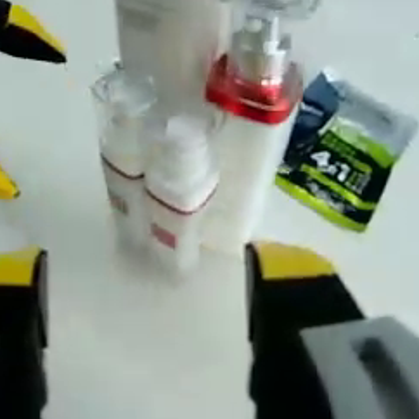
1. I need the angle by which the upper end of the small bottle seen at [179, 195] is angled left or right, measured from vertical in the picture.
3 degrees right
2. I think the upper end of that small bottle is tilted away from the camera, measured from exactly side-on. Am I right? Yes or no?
No
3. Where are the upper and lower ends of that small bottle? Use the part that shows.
[183, 114] and [174, 275]
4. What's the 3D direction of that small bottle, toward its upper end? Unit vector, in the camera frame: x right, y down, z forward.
(0.09, -0.65, -0.76)
